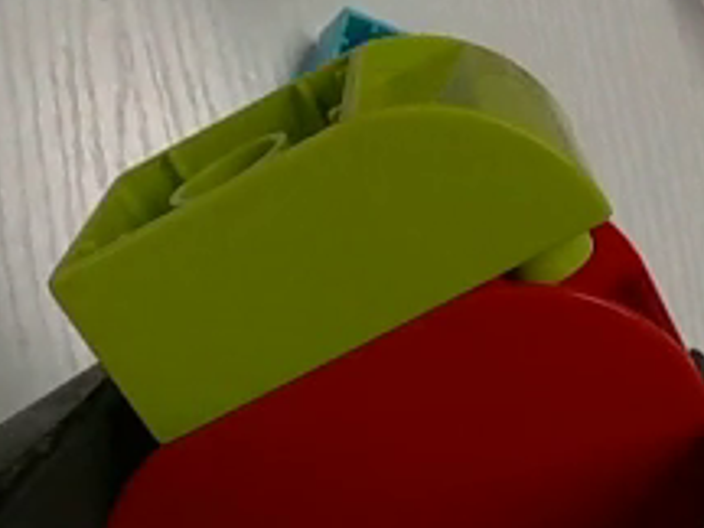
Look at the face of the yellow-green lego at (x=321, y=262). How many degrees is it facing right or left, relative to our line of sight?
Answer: 2 degrees left.
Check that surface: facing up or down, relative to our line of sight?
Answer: Down.
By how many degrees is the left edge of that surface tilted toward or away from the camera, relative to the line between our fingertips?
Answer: 5 degrees toward.
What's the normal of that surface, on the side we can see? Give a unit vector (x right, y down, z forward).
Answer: [-0.01, 0.37, -0.93]
